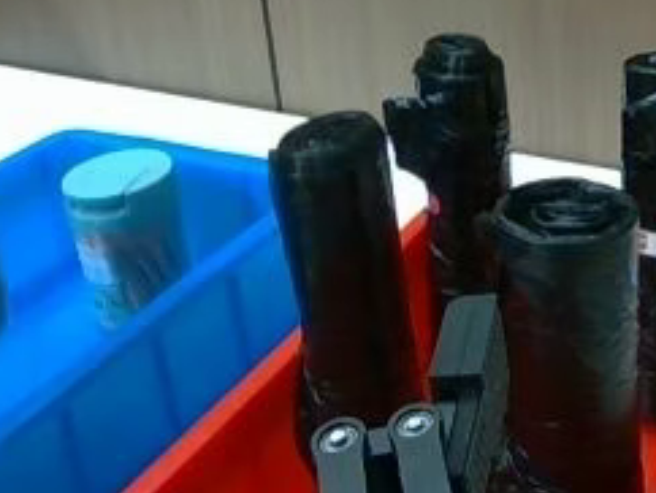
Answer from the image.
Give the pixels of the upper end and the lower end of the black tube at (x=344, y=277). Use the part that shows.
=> (x=326, y=115) and (x=364, y=448)
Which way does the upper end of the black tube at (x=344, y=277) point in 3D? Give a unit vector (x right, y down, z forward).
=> x=-0.13, y=-0.87, z=-0.48
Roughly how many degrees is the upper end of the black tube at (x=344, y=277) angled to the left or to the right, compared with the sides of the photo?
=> 7° to the left
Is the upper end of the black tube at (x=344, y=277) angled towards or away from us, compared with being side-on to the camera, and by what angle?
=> 31° towards us
